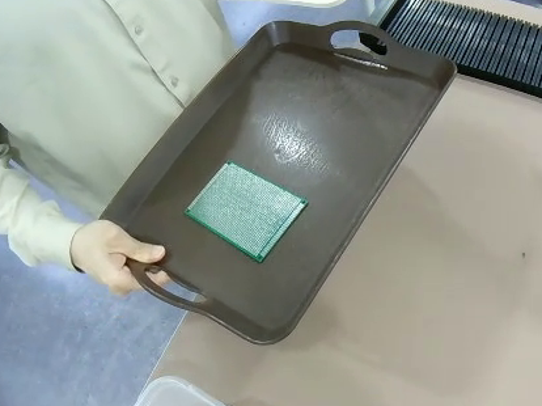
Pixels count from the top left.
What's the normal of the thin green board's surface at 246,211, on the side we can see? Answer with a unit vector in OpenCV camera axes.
x=-0.34, y=-0.51, z=-0.79
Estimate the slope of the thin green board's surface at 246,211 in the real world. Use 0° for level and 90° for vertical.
5 deg
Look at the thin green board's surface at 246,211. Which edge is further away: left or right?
The left edge
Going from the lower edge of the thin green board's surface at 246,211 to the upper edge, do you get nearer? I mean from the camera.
No
